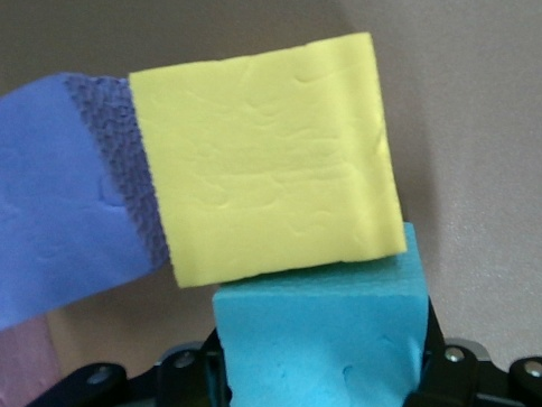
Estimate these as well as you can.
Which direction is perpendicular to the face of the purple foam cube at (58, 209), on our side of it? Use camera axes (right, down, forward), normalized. x=-0.21, y=0.23, z=-0.95
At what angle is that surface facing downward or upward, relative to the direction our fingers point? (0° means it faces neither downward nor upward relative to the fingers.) 0°
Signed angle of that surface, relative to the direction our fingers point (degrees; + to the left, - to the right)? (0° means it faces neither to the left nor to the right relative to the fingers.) 1
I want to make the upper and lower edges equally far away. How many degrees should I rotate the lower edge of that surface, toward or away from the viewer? Turn it 16° toward the viewer
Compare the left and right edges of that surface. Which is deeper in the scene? Left
